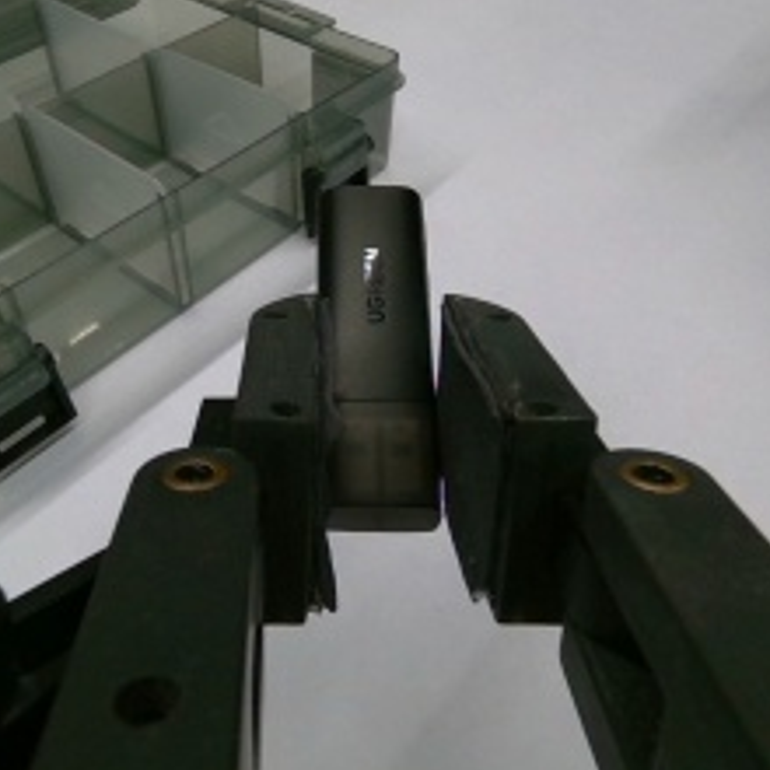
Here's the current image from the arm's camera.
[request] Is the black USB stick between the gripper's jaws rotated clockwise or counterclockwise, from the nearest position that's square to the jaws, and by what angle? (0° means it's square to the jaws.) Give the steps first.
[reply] Ends: upper x=368, y=185; lower x=388, y=529
Axis, lower to upper (right, down, forward): [-0.05, -0.91, 0.41]
Fingers: [-0.07, -0.33, 0.94]
Result: 2 deg CCW
